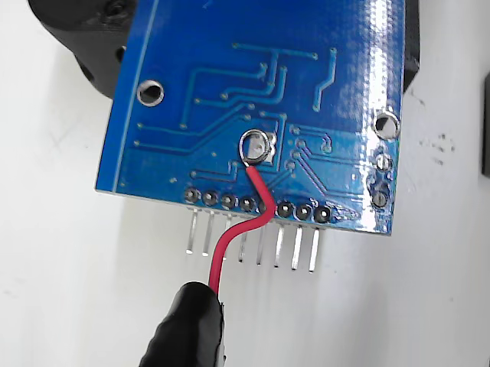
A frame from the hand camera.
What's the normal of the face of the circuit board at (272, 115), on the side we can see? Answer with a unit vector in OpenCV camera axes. x=-0.05, y=-0.19, z=-0.98
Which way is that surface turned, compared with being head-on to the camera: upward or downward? up
